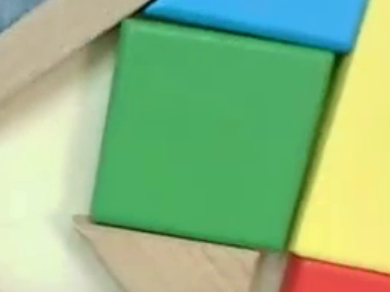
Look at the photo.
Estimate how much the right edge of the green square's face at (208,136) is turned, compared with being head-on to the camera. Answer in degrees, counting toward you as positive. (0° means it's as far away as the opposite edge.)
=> -6
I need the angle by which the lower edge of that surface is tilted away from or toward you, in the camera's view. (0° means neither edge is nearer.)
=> away by 8°
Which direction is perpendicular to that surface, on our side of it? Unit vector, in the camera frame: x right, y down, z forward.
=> (0.08, 0.14, -0.99)
